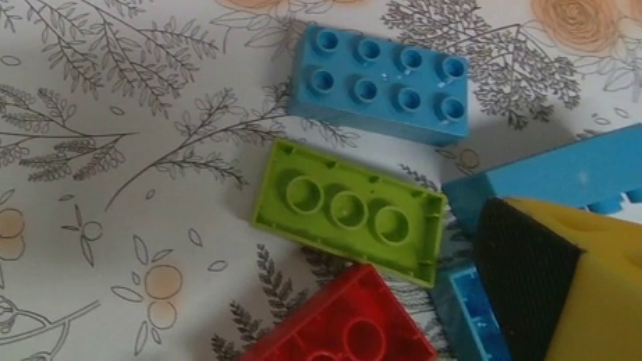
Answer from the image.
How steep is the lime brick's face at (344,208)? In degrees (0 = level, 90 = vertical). 2 deg
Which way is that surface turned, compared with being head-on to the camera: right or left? right
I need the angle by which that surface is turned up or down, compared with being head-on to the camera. 5 deg up
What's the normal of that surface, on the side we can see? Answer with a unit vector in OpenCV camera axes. x=0.24, y=-0.13, z=-0.96
